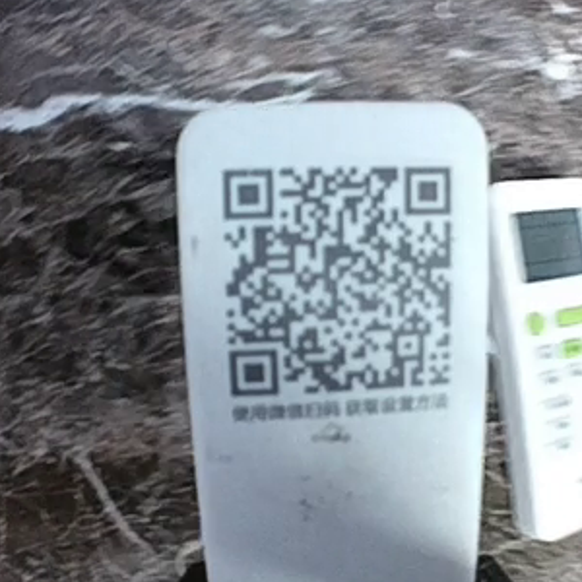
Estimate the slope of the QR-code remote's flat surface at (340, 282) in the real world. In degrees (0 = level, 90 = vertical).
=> 20°
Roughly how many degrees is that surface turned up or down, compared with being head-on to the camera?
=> 8° down
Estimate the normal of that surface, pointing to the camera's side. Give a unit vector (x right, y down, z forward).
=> [0.06, 0.14, -0.99]
